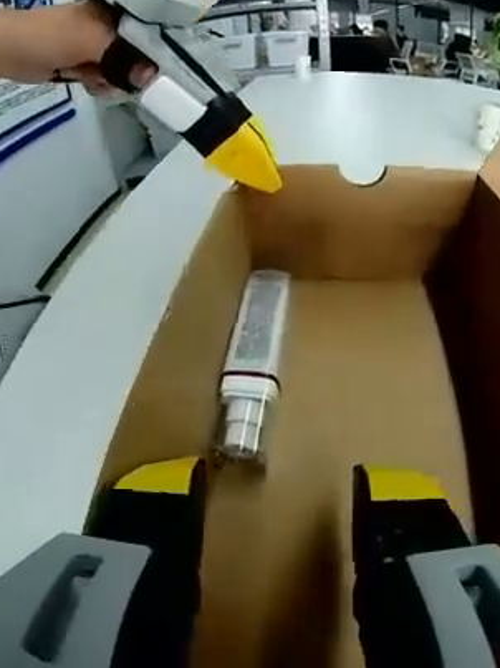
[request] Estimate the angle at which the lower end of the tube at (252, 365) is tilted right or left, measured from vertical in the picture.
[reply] 10° left
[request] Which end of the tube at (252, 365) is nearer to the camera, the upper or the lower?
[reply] lower
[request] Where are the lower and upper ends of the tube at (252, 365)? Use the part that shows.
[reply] (236, 460) and (269, 269)
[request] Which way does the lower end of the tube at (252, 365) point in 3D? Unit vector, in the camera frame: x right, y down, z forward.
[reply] x=-0.16, y=0.81, z=-0.57
